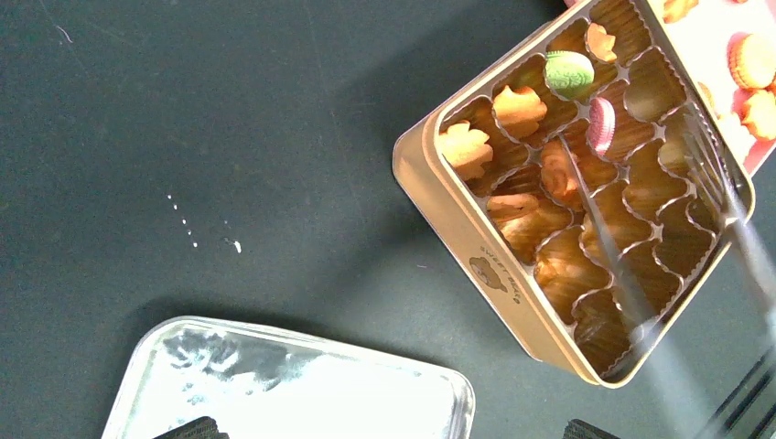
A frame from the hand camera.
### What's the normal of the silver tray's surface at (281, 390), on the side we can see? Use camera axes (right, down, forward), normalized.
x=0.33, y=0.00, z=-0.94

